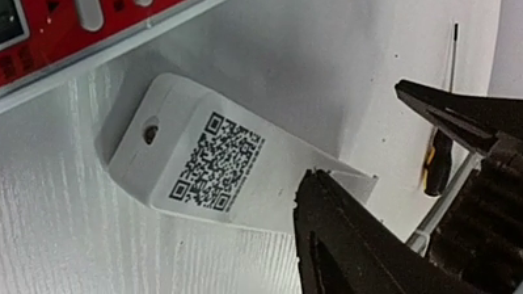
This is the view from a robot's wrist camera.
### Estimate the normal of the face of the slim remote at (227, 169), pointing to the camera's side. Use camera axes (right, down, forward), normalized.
x=0.75, y=0.31, z=-0.59

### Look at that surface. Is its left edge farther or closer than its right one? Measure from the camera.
closer

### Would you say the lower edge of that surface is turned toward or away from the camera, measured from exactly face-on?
away

